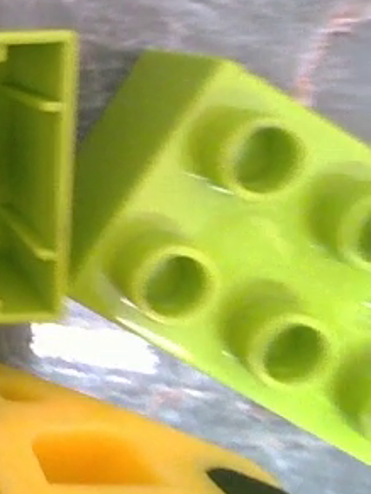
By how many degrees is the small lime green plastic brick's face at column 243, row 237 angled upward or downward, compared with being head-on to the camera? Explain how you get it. Normal (right, down, forward): (0.48, 0.30, -0.83)
Result: Downward by 19°
